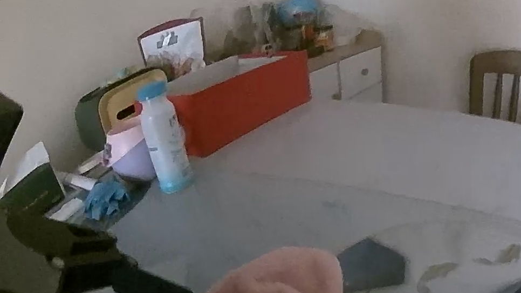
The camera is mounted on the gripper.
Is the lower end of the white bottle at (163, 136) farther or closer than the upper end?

Farther.

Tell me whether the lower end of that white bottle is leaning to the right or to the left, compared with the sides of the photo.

Right.

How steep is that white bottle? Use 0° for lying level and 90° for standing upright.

86 degrees.

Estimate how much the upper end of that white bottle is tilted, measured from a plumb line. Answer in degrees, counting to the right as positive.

0

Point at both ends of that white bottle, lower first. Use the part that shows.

(179, 190) and (149, 83)

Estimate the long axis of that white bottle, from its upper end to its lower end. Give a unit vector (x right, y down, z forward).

(0.23, 0.93, 0.28)

